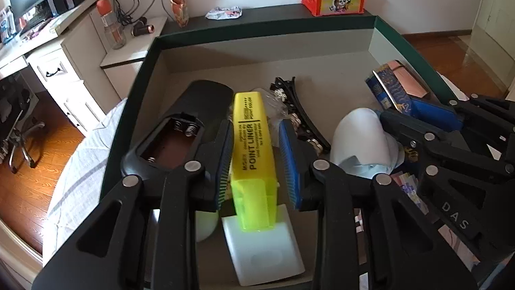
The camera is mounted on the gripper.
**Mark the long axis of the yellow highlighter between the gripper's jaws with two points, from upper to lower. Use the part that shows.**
<249, 91> and <258, 230>

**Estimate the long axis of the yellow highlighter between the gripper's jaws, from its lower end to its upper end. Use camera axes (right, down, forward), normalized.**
(-0.07, -0.85, 0.52)

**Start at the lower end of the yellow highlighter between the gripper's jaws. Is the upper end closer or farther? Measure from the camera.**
farther

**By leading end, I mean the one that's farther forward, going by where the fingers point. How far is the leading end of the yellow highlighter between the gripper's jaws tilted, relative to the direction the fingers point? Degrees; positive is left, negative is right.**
3

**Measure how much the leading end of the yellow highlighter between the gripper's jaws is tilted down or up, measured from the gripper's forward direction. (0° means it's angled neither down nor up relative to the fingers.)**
up by 23°

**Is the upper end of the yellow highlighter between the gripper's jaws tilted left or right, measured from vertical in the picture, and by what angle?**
left by 4°

